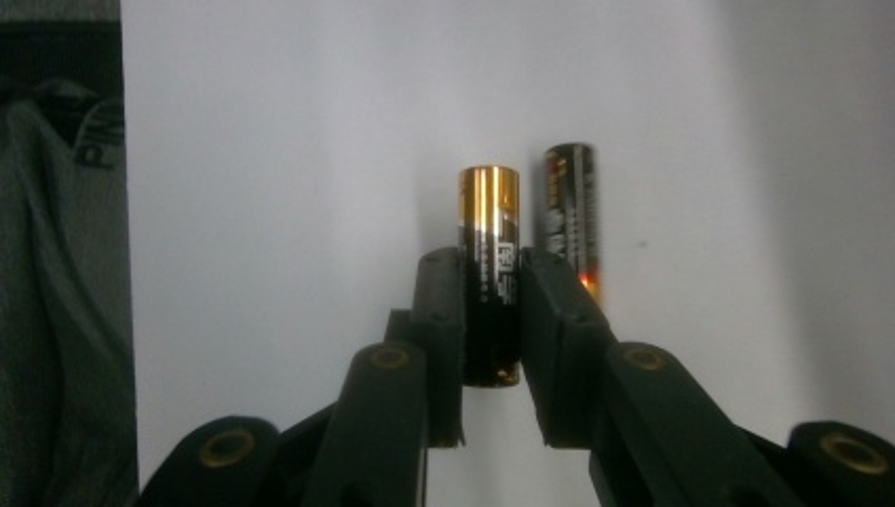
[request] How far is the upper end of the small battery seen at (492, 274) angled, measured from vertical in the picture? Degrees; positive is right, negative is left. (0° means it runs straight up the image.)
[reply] -1
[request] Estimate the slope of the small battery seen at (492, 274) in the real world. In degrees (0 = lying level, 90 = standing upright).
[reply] 9 deg.
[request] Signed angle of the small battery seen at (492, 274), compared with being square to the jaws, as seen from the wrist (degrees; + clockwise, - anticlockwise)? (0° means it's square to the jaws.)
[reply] -2
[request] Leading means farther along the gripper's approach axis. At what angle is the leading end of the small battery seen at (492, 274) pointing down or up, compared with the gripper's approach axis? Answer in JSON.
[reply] {"direction": "up", "degrees": 73}
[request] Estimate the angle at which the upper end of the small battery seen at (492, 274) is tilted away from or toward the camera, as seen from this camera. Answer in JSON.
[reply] {"direction": "toward", "degrees": 4}
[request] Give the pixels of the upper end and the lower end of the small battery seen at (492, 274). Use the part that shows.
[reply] (489, 166) and (494, 385)
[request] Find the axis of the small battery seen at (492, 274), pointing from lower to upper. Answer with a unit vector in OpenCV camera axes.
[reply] [-0.03, -1.00, -0.02]
